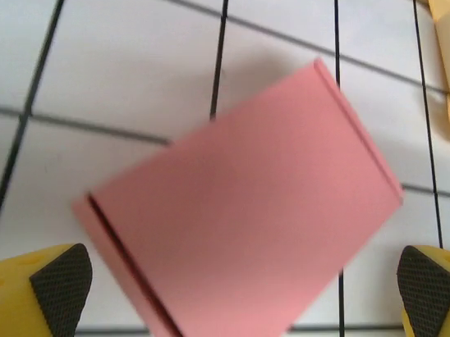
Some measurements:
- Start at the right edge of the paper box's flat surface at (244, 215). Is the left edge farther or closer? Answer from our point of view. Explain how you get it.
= Normal (right, down, forward): x=0.34, y=-0.18, z=-0.92
Result: Closer.
